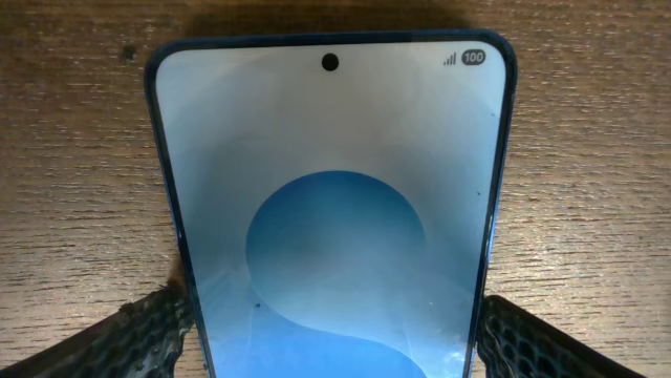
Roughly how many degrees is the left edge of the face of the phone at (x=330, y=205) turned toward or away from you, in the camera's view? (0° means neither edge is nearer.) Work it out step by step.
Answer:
Normal (right, down, forward): x=0.01, y=0.36, z=-0.93
Result: 0°
